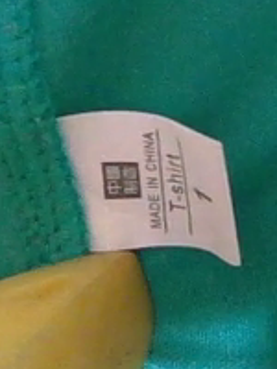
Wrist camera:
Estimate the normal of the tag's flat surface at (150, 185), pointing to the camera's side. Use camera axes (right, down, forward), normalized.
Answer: [-0.20, 0.34, -0.92]
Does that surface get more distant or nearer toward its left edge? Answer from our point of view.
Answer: More distant
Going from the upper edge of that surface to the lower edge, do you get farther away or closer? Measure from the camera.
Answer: Farther away
